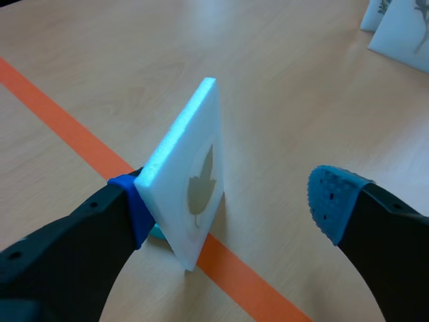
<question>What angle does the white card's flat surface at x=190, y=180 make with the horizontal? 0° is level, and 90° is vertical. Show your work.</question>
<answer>Normal (right, down, forward): (0.94, 0.21, -0.27)
Up: (-0.02, -0.60, -0.80)
Result: 86°</answer>
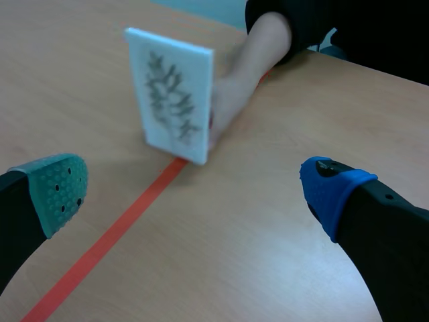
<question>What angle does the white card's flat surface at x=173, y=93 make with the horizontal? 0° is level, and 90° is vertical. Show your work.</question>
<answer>Normal (right, down, forward): (-0.40, 0.65, -0.64)
Up: (0.01, -0.61, -0.79)
Result: 84°</answer>
